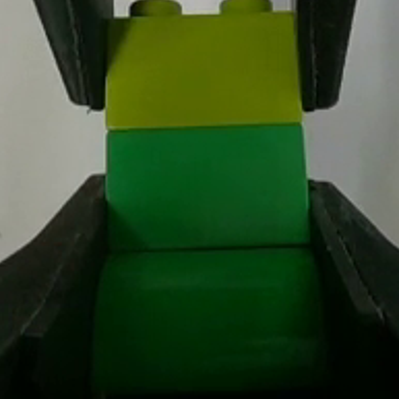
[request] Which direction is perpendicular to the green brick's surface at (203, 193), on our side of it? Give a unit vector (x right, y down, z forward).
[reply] [-0.02, -0.17, -0.99]
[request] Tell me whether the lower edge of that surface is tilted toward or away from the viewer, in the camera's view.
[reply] toward
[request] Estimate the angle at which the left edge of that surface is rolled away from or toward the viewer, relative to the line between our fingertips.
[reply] 0 deg
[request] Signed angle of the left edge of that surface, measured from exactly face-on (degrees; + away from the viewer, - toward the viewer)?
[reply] 1
